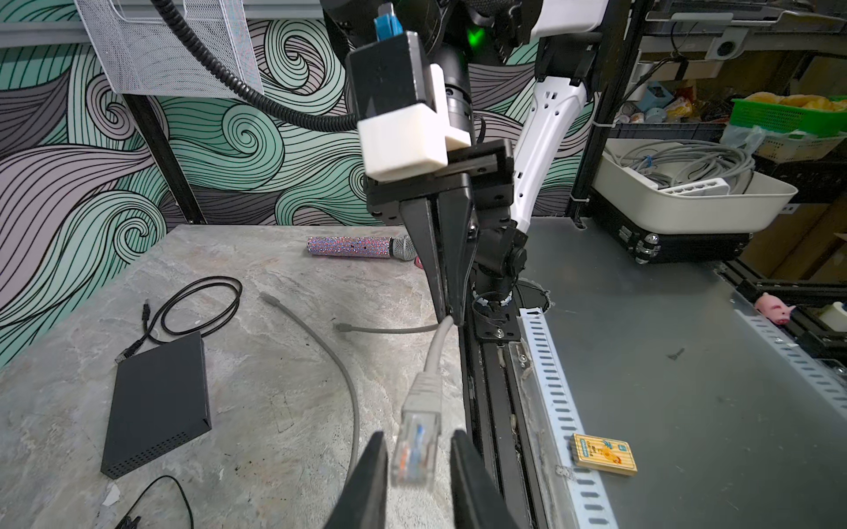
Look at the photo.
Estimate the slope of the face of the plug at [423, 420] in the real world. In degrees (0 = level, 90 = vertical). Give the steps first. Normal (right, down, forward): x=0.06, y=-0.97, z=-0.22
Up: x=-0.01, y=-0.80, z=-0.60
Result: 24°.
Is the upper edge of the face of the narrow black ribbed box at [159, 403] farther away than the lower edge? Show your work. Normal (right, down, forward): x=0.01, y=-0.80, z=-0.60
Result: Yep.
